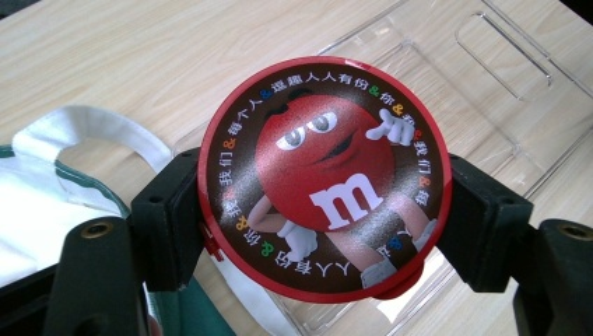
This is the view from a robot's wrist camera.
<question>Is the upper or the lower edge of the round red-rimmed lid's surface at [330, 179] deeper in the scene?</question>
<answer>The upper edge.</answer>
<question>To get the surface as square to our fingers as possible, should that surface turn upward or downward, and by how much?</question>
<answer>Turn it 31° downward.</answer>
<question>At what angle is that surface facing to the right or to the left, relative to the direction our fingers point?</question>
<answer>1° to the right.</answer>
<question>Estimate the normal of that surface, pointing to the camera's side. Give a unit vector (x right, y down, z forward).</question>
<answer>x=0.02, y=-0.23, z=-0.97</answer>
